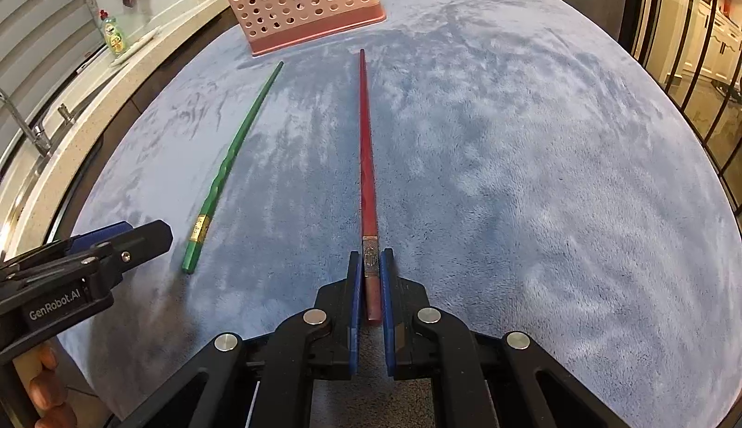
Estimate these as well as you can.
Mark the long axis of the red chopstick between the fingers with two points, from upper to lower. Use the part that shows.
(362, 49) and (374, 324)

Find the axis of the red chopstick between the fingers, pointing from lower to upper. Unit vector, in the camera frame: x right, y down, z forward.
x=-0.04, y=-0.82, z=0.58

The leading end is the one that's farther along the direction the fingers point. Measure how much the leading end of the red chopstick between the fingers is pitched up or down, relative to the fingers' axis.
Up by 35°

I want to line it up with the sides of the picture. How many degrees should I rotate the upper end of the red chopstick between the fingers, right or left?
Turn it right by 2°

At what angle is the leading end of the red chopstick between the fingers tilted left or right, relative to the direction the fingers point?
Left by 3°

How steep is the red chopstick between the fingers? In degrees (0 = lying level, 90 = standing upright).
2°

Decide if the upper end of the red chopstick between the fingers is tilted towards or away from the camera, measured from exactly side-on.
Away

